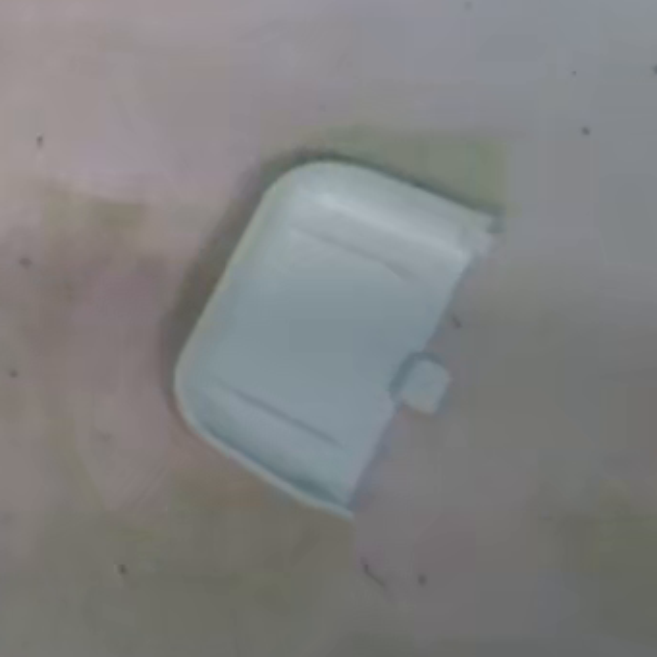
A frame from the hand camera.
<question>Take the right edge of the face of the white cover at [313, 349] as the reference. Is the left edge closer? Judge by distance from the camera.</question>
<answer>Yes.</answer>
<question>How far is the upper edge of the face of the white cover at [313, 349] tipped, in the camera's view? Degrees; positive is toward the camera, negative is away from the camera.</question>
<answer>-17</answer>
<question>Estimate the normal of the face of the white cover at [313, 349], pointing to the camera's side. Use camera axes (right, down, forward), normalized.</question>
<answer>(0.22, -0.30, -0.93)</answer>
